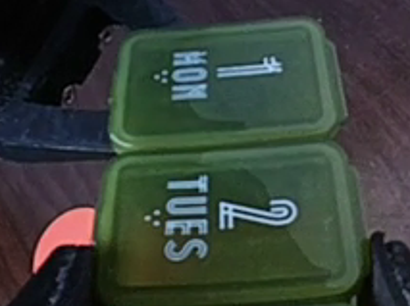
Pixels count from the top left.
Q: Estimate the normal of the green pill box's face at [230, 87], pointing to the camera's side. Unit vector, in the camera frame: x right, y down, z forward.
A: (-0.12, -0.56, -0.82)
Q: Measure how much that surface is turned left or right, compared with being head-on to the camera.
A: Left by 7 degrees.
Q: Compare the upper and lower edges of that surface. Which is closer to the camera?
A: Lower.
